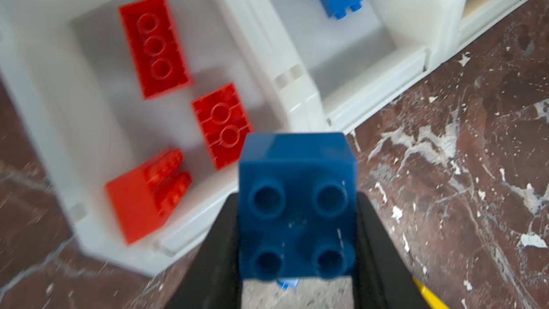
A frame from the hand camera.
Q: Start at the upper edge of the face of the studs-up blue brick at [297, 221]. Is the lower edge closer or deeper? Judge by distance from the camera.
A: Deeper.
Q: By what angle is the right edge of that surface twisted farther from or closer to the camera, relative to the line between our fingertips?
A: 2 degrees closer.
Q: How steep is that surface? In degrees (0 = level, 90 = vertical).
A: 19 degrees.
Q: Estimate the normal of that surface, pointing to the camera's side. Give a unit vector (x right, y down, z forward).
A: [-0.10, 0.39, -0.91]
